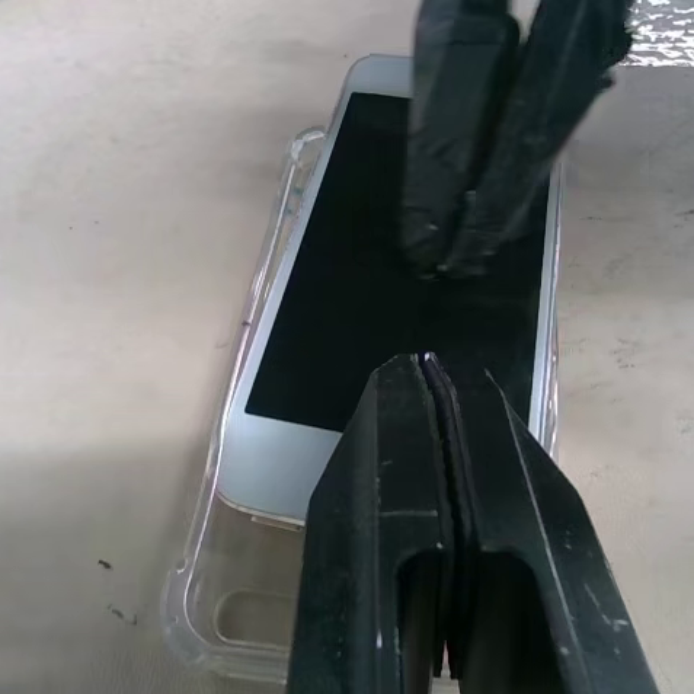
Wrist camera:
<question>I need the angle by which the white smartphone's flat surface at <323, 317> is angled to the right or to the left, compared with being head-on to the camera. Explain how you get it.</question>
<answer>Normal (right, down, forward): [-0.10, -0.57, -0.82]
Result: to the left by 10 deg</answer>
